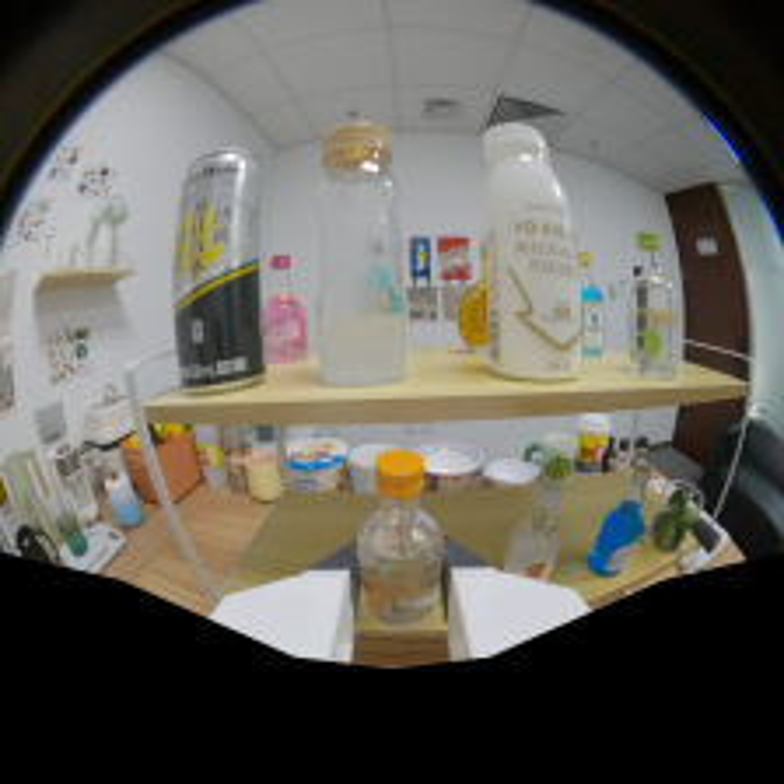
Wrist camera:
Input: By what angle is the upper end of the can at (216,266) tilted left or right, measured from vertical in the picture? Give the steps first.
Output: Ends: upper (228,149); lower (226,389)
Result: right by 1 degree
